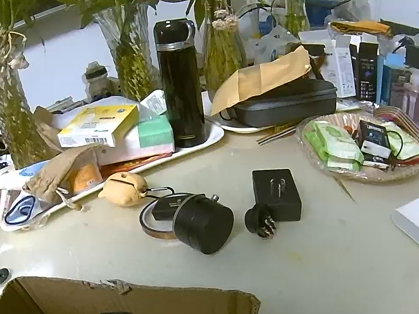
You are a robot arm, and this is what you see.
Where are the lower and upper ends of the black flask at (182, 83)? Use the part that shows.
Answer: (191, 148) and (172, 18)
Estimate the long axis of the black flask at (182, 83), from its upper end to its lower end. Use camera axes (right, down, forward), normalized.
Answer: [0.10, 0.89, 0.45]
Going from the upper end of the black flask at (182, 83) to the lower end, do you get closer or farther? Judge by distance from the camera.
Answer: Farther.
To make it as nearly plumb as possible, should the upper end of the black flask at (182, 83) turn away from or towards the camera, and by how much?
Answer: Turn it towards the camera by 1°.
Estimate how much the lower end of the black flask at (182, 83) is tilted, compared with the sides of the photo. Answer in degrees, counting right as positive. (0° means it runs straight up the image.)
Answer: 9
